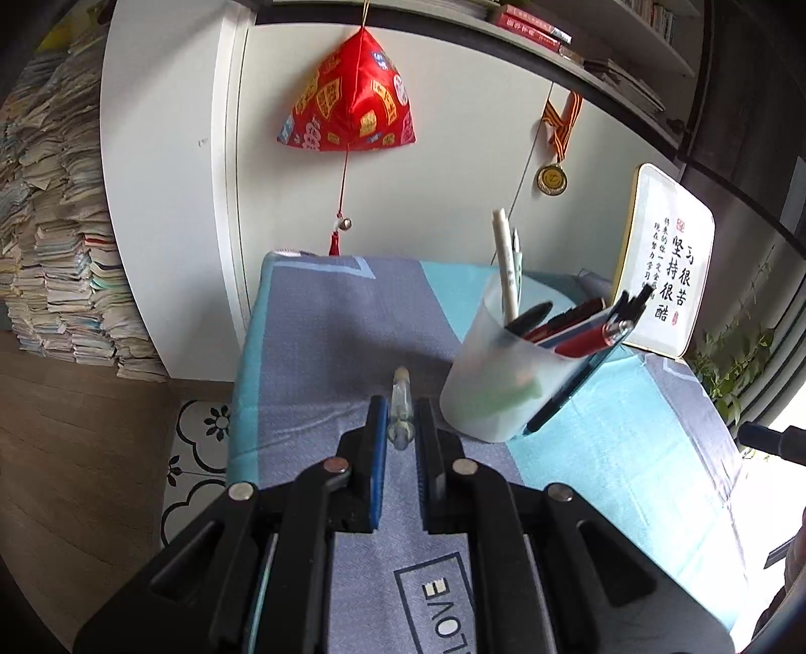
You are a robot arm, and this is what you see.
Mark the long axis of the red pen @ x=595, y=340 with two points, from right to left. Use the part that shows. x=634, y=324 and x=555, y=355
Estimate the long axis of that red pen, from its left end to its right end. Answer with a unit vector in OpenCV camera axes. x=0.58, y=-0.34, z=-0.74
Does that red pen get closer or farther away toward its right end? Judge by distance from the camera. Closer
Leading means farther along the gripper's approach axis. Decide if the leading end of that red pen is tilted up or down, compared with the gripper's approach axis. Down
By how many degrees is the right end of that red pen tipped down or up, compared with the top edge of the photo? 21° up
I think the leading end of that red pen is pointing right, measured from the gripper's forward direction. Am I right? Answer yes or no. No
